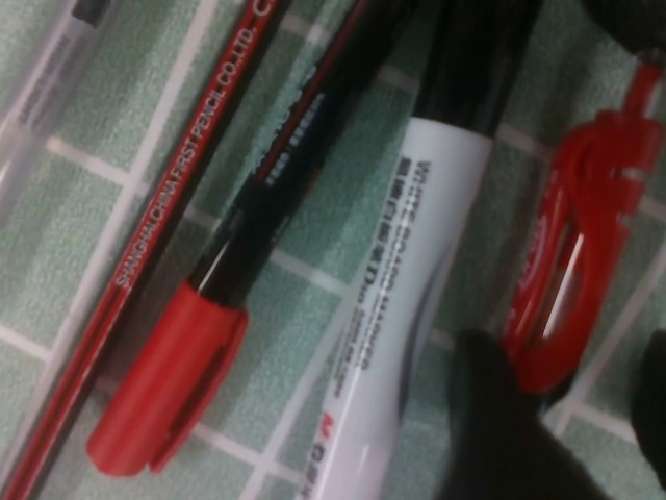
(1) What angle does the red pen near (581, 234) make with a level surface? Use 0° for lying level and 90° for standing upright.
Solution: 2°
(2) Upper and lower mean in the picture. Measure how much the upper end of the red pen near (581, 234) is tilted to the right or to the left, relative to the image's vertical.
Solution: Right by 19°
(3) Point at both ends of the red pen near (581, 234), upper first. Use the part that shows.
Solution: (639, 62) and (527, 392)
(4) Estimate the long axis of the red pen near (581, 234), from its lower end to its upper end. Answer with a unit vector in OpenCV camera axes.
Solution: x=0.27, y=-0.96, z=-0.12
